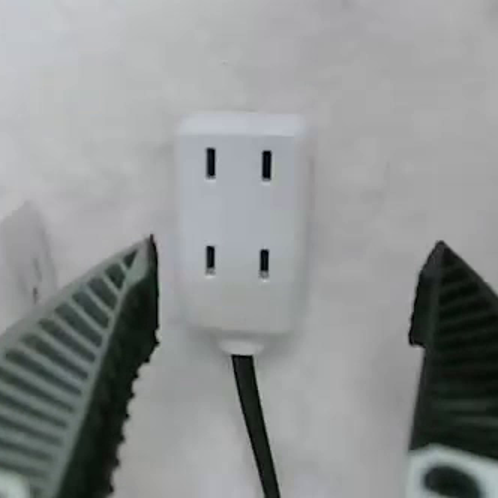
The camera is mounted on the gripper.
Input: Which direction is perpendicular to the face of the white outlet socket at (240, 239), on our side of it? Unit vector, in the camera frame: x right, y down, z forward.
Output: x=-0.04, y=0.41, z=-0.91
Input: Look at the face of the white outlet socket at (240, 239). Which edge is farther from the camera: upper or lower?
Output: the lower edge
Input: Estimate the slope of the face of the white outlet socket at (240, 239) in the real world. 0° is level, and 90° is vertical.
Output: 2°
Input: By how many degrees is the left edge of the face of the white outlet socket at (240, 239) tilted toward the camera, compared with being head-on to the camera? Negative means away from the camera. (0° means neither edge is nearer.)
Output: -3
